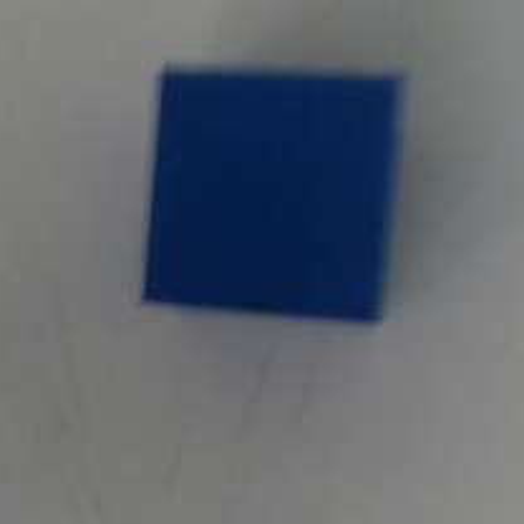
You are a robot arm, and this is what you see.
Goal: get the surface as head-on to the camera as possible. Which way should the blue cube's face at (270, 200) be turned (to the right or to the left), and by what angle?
Turn it 9° to the right

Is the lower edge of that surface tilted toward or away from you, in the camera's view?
Toward me

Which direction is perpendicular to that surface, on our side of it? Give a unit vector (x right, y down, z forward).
(-0.15, -0.11, -0.98)

